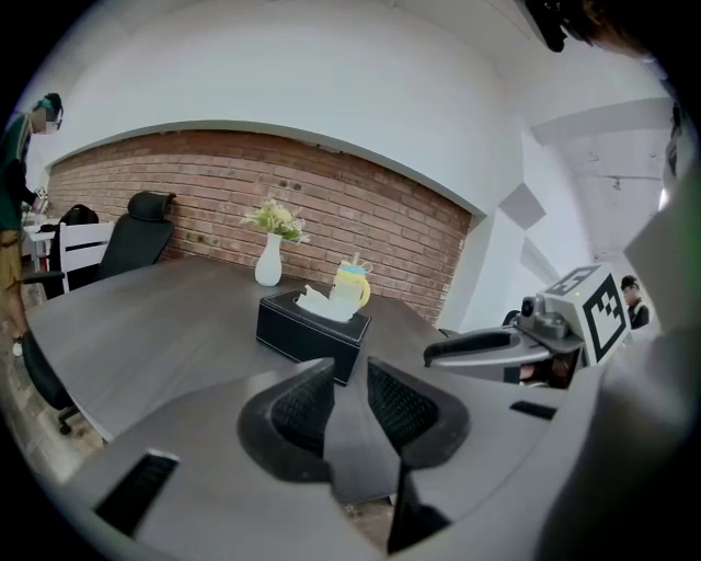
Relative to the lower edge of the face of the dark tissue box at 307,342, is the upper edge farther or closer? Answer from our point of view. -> Closer.
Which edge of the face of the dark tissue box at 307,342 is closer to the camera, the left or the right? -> Right.
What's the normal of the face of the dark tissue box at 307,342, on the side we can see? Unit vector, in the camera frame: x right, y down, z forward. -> [-0.25, 0.14, -0.96]
